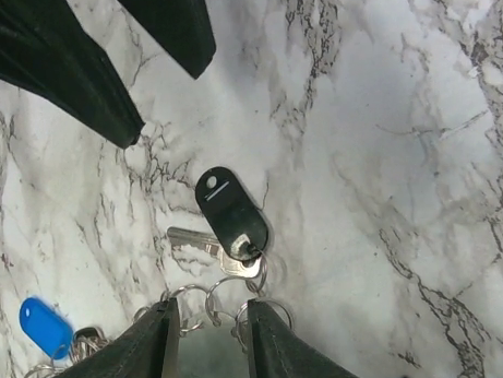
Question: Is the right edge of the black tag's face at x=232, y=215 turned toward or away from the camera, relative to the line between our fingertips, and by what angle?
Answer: Toward by 28 deg

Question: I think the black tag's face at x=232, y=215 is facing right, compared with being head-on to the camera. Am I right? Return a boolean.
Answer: False

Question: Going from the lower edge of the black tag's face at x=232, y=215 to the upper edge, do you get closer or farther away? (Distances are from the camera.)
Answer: Farther away

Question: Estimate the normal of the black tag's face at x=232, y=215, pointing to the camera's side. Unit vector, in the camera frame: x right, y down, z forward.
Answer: [-0.44, -0.23, -0.87]

